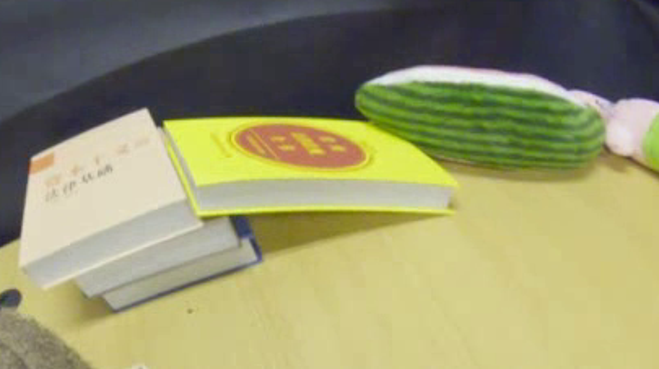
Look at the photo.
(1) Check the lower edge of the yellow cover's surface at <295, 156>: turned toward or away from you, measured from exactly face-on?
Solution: Toward
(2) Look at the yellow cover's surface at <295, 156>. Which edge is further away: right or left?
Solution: Right
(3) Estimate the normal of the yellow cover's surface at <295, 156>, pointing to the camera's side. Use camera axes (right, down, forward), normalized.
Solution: [0.15, -0.87, -0.47]
